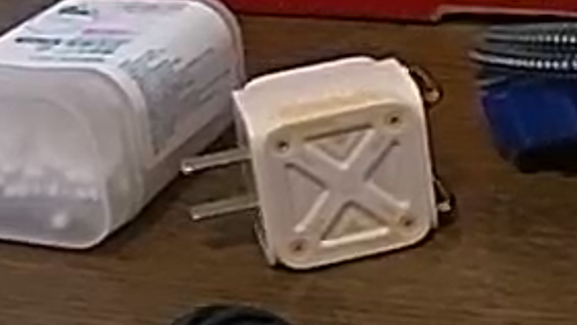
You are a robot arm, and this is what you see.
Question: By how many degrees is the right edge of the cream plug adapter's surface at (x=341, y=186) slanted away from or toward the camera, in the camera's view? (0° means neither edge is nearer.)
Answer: 13° away

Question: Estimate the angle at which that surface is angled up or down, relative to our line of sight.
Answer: 24° down

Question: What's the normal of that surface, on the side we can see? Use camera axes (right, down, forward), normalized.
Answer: [0.18, 0.38, -0.91]

